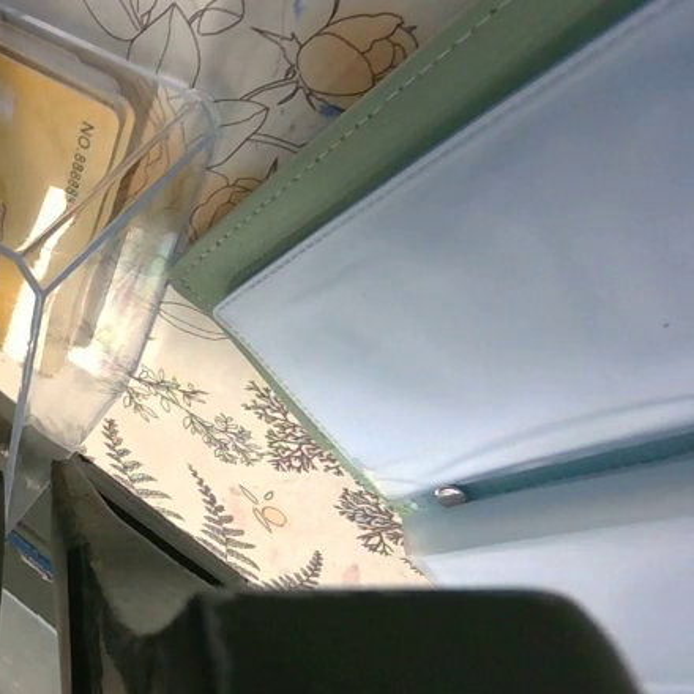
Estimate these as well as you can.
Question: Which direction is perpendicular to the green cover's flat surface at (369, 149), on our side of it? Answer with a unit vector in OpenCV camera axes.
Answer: [-0.29, 0.58, -0.76]

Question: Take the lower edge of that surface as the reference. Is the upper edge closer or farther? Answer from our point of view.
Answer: closer

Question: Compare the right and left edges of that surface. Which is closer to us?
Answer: the right edge

